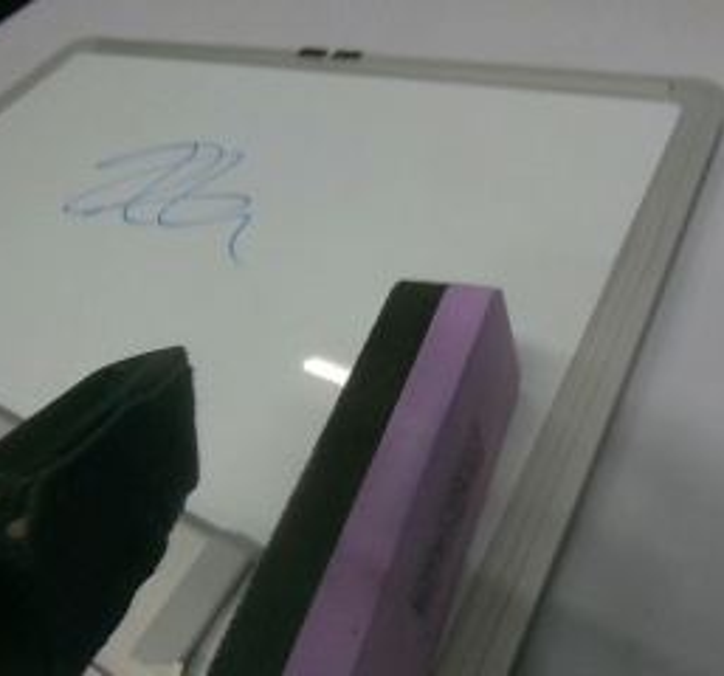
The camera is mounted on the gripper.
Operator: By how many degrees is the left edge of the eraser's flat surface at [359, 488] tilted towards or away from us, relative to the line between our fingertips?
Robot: 11° away from us
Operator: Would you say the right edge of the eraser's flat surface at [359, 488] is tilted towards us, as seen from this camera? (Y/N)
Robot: Y
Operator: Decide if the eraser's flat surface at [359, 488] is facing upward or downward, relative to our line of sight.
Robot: Upward
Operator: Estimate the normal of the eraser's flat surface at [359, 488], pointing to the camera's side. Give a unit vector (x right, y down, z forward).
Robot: [-0.27, -0.56, -0.78]
